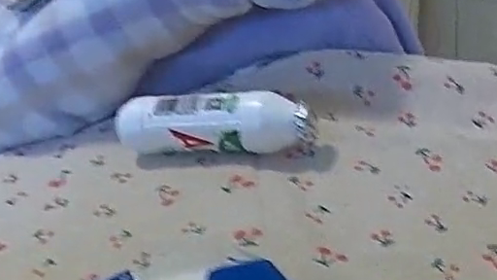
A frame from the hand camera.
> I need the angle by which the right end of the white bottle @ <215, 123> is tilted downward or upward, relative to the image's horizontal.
Upward by 1 degree.
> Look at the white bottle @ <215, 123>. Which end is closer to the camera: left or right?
The right end.
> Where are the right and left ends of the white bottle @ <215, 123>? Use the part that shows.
<314, 124> and <116, 129>
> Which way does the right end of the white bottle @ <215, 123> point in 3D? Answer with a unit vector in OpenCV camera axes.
(0.94, -0.01, -0.33)
